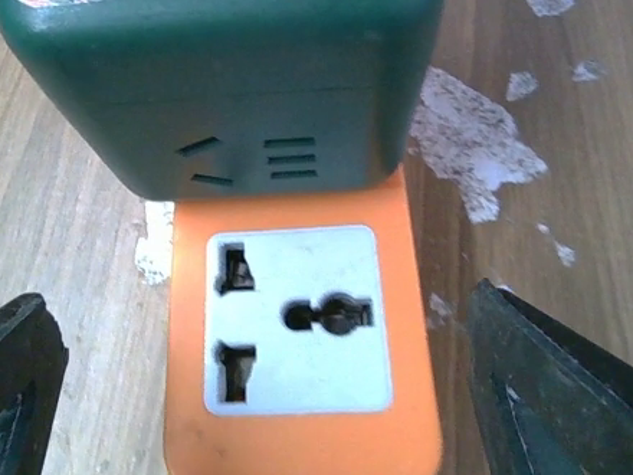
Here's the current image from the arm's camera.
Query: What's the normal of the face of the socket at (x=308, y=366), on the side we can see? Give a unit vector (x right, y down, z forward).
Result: (-0.02, -0.25, -0.97)
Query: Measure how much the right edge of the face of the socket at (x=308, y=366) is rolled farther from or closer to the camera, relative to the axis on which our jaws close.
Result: Closer to the camera by 6°.
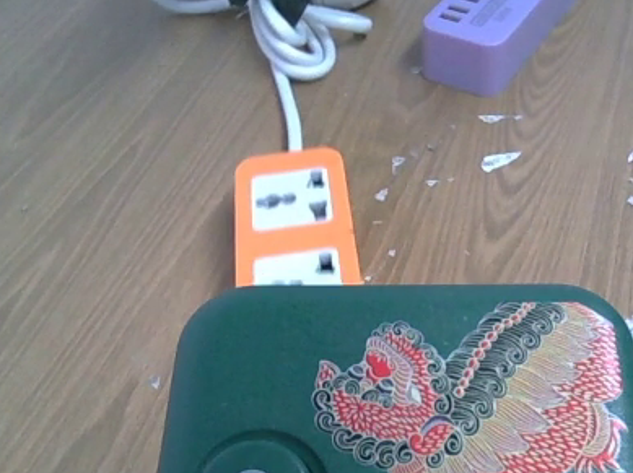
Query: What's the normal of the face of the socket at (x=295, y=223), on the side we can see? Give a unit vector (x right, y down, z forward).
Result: (-0.17, -0.69, -0.71)
